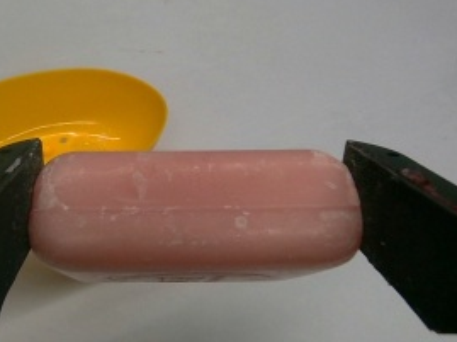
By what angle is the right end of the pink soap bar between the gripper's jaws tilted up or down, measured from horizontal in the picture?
1° up
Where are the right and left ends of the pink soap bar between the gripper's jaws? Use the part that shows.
(360, 212) and (30, 220)
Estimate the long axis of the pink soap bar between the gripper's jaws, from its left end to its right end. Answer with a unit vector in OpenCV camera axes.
x=0.98, y=-0.03, z=0.20
